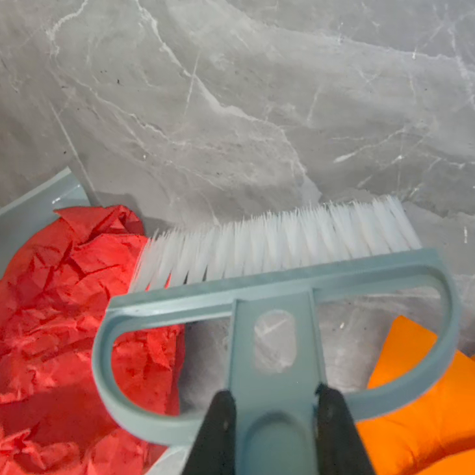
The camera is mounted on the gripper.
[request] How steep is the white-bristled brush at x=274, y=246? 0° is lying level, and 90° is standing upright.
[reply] 3 deg.
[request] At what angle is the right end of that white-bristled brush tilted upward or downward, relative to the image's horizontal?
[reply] 7 deg up.
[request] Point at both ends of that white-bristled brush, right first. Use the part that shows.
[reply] x=418, y=227 and x=127, y=265
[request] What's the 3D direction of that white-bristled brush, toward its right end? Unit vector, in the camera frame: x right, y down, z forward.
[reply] [0.99, -0.11, -0.09]
